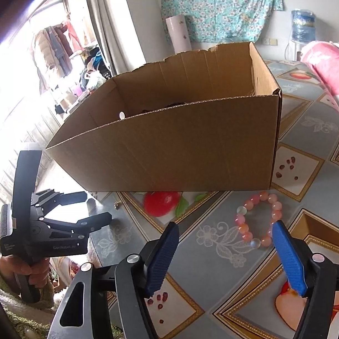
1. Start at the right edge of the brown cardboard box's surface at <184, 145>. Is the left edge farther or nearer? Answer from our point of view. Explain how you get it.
Normal (right, down, forward): x=-0.22, y=0.82, z=-0.53
Result: farther
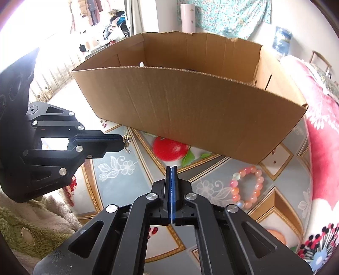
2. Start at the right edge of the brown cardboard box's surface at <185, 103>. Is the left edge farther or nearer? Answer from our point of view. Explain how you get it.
Normal (right, down, forward): x=-0.38, y=0.80, z=-0.46
Result: farther
